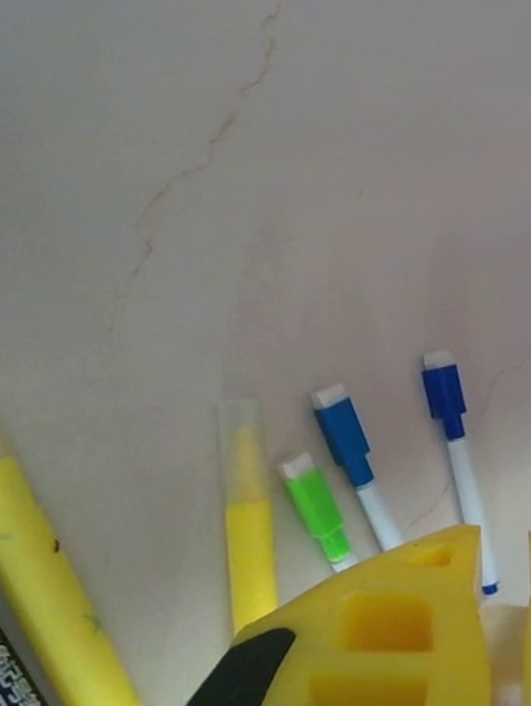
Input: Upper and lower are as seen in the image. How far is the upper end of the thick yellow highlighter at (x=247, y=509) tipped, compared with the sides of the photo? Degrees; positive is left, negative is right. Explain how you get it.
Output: Ends: upper (x=237, y=399); lower (x=258, y=627)
Result: 5
